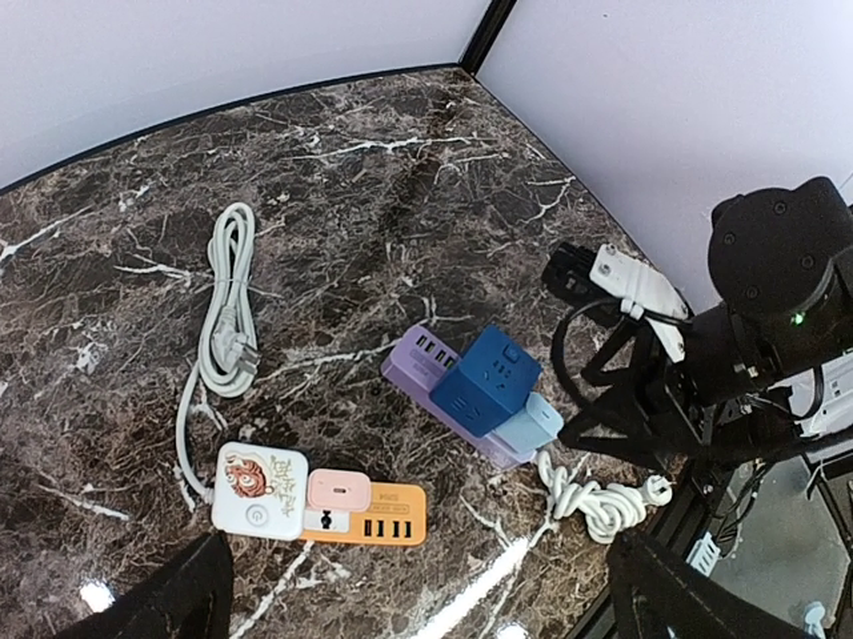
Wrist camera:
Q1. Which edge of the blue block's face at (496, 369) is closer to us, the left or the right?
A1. Left

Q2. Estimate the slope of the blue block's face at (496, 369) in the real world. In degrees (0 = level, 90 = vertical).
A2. 3°

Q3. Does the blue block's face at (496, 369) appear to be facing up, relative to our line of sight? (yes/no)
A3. Yes

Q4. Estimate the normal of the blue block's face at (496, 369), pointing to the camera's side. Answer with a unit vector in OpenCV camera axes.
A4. (0.35, -0.50, -0.79)

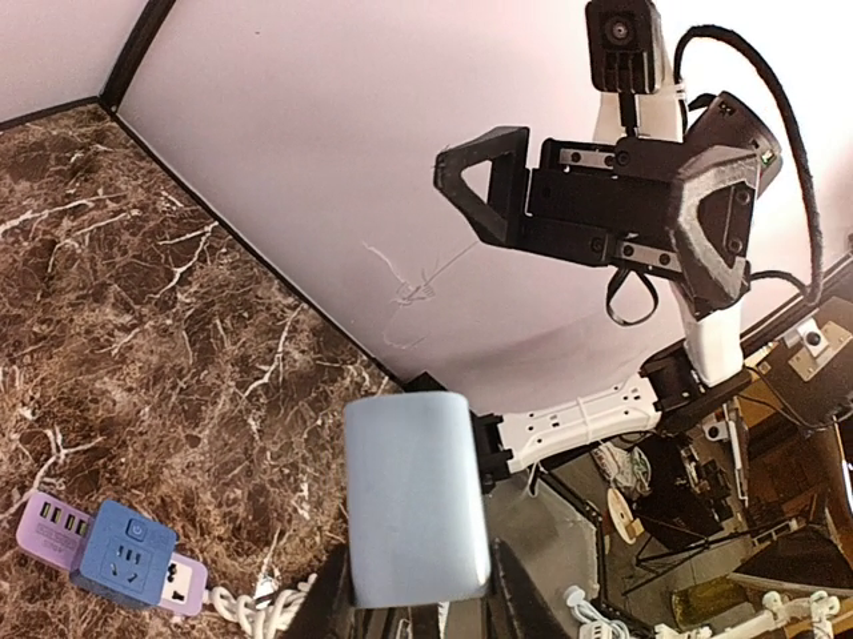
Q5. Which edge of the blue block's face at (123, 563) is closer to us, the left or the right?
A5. Left

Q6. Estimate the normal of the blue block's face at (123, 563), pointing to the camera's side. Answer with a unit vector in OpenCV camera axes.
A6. (0.71, -0.55, -0.45)

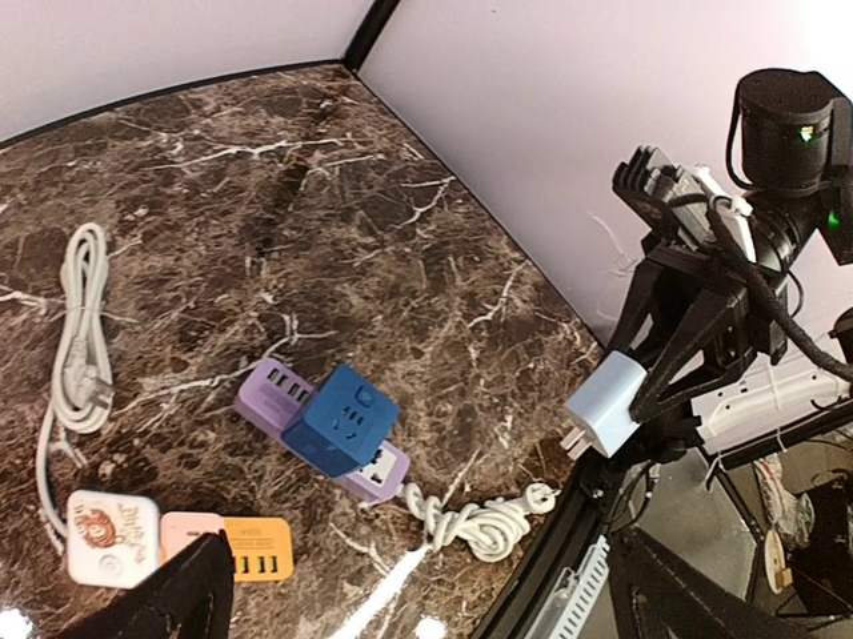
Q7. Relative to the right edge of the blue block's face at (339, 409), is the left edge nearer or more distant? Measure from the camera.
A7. Nearer

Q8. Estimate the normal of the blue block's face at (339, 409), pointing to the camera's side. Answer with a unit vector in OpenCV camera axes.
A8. (0.54, -0.46, -0.71)

